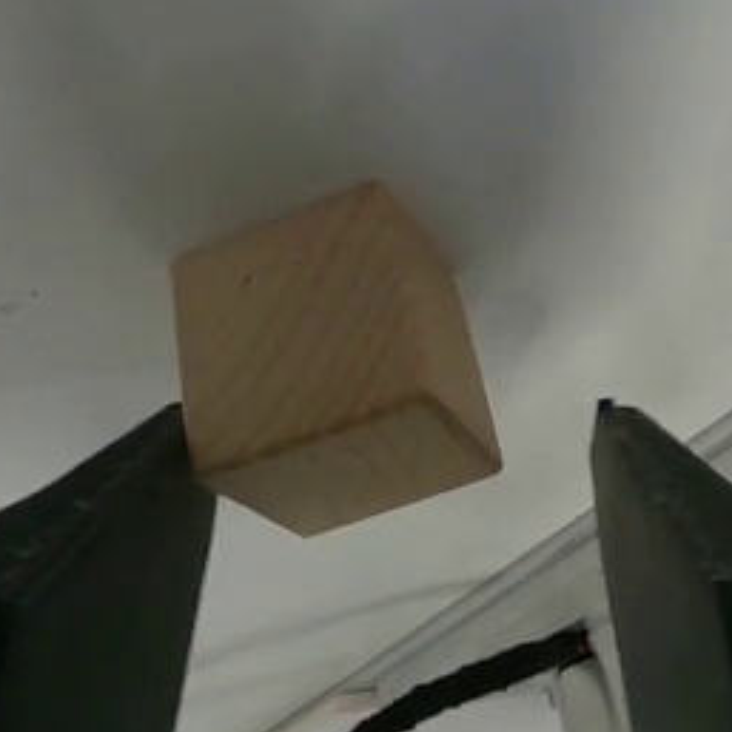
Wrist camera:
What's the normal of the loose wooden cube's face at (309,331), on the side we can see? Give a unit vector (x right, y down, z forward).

x=-0.33, y=-0.36, z=-0.87

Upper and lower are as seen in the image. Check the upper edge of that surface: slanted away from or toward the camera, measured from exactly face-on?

Away

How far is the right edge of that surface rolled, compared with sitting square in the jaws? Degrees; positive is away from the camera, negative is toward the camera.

-15

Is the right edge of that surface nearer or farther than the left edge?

Nearer

